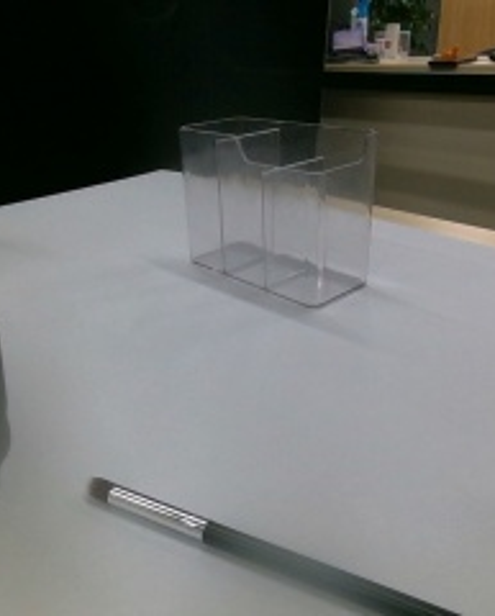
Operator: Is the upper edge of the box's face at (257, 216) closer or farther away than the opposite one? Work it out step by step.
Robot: Normal (right, down, forward): (-0.73, 0.34, -0.60)
Result: closer
